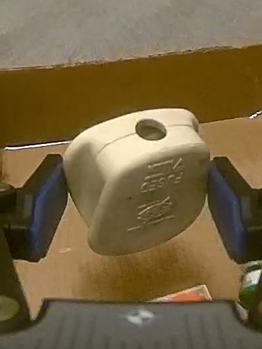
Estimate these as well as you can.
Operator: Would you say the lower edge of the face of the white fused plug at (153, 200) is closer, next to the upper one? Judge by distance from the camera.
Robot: no
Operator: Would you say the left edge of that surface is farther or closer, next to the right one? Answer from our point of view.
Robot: closer
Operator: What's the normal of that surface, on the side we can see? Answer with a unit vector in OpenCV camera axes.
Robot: (0.40, 0.65, -0.65)
